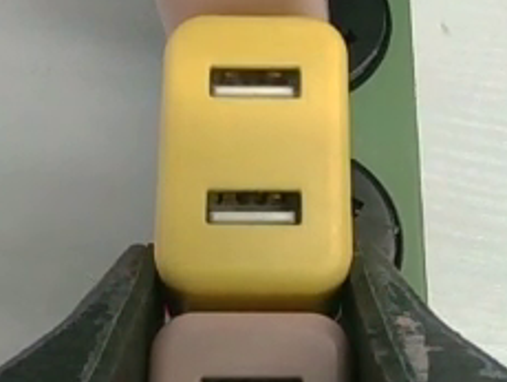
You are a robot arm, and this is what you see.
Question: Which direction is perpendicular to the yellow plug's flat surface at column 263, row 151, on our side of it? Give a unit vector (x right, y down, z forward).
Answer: x=-0.02, y=-0.35, z=-0.94

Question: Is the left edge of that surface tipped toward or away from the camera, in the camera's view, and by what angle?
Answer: 1° away

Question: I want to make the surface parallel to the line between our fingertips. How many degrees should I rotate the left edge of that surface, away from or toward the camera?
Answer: 0°

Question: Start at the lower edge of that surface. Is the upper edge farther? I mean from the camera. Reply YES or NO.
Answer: YES

